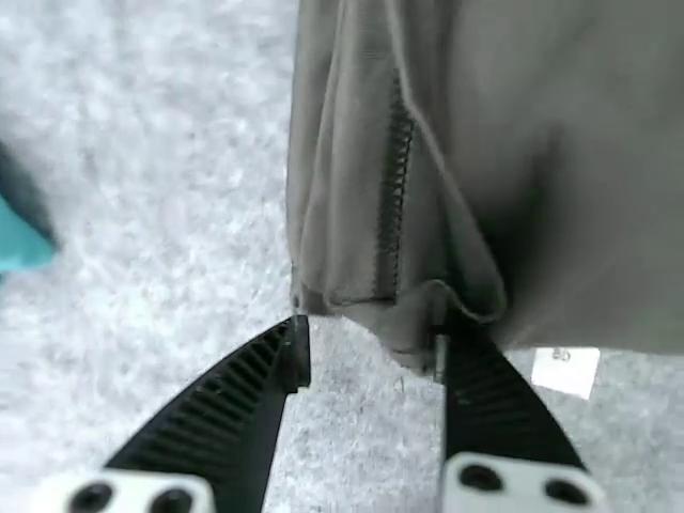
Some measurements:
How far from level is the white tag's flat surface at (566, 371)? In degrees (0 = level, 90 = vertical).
2 degrees

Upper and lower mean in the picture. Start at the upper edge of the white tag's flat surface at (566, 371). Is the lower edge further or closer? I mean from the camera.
Further

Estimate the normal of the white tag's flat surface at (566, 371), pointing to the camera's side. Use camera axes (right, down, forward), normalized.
[0.02, 0.48, -0.88]

